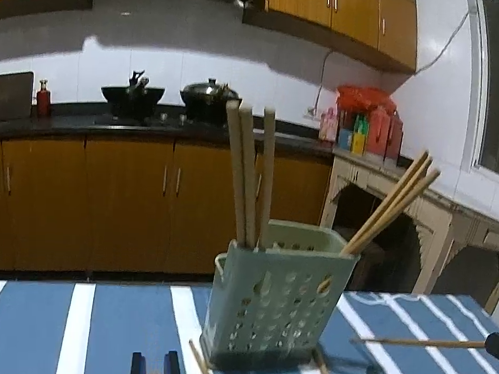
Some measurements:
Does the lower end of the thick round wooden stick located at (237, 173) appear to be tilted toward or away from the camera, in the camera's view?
Away from the camera

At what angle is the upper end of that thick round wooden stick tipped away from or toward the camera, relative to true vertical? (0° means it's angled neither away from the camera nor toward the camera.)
Toward the camera by 27 deg

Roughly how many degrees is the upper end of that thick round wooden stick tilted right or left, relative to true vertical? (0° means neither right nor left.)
Left by 11 deg

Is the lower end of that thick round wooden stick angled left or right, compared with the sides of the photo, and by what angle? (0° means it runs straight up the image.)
Right by 4 deg

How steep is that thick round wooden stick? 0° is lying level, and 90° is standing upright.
61 deg

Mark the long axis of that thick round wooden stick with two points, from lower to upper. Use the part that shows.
(240, 246) and (231, 100)

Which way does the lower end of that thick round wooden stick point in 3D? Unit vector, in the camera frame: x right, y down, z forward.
[0.01, 0.78, 0.63]

